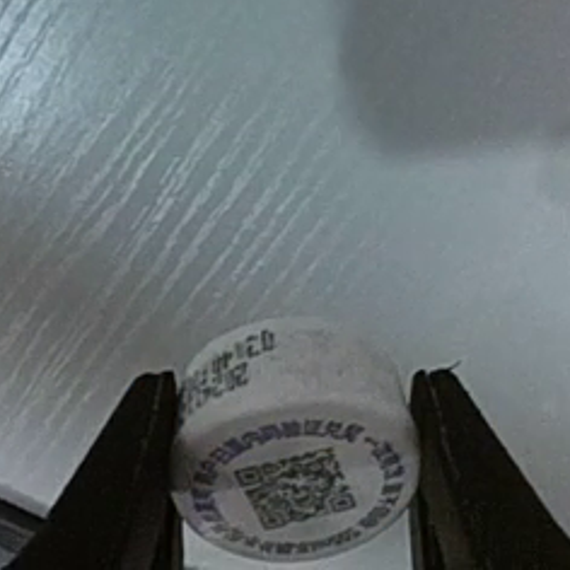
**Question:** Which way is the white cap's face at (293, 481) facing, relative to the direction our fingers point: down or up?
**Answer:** Up.

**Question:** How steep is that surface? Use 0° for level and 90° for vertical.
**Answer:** 3°.

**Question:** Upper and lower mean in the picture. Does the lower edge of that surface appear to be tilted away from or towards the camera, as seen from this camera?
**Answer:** Away.

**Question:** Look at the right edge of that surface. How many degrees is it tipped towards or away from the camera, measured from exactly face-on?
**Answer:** 9° away.

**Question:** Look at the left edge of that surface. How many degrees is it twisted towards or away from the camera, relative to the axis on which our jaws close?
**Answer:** 5° towards.

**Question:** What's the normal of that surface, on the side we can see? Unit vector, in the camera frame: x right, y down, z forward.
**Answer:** [0.10, 0.57, -0.81]

